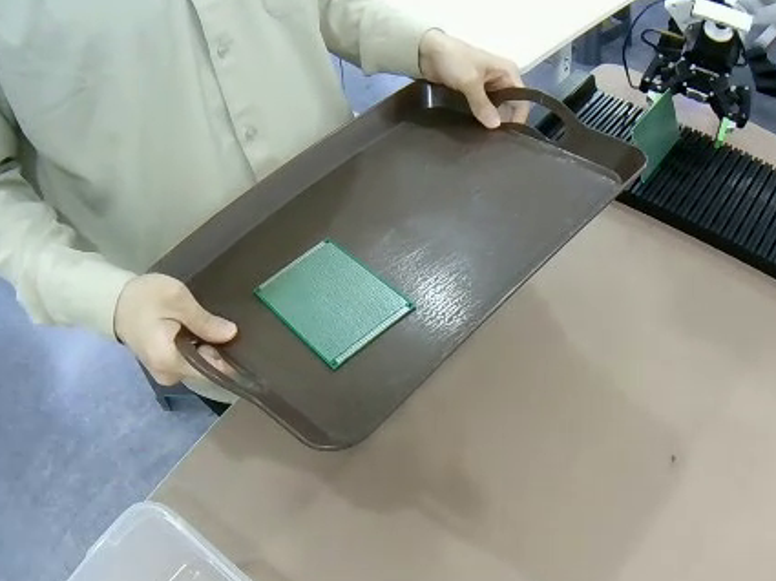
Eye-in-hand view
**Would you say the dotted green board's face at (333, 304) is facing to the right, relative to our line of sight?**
Nope.

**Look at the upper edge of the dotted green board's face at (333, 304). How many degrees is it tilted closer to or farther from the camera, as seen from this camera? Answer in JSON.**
{"direction": "farther", "degrees": 43}

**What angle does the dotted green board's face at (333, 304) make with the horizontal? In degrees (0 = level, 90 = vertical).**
5 degrees.

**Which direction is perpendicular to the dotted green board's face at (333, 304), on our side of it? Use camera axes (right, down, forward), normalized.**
x=-0.18, y=-0.67, z=-0.72

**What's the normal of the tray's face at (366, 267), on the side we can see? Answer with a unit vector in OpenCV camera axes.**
x=-0.20, y=-0.68, z=-0.71

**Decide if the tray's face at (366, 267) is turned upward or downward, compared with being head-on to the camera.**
Up.

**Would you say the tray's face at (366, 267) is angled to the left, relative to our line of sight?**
Yep.

